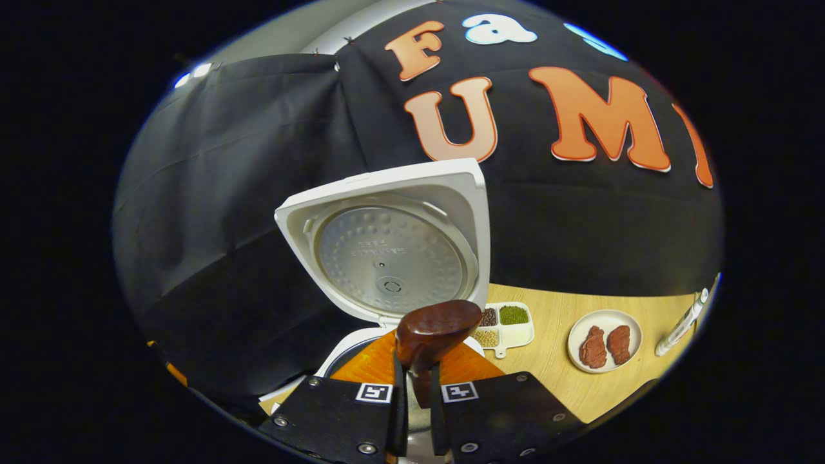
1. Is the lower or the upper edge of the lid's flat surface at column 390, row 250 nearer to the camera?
Upper
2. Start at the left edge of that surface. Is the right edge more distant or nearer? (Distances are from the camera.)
Nearer
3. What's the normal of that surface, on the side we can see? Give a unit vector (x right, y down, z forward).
[-0.21, 0.49, -0.84]
